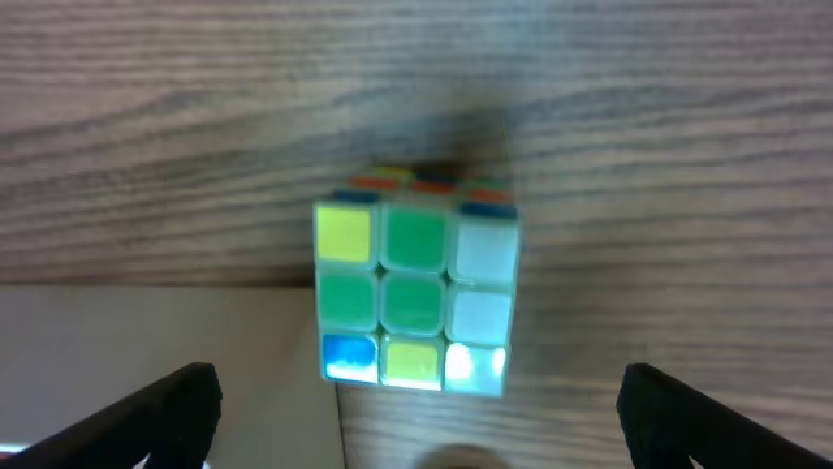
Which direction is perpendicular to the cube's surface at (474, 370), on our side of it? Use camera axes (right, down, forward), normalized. (-0.07, 0.32, -0.94)
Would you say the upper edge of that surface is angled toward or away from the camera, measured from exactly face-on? Toward the camera
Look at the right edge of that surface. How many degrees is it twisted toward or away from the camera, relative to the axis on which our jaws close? Toward the camera by 4 degrees
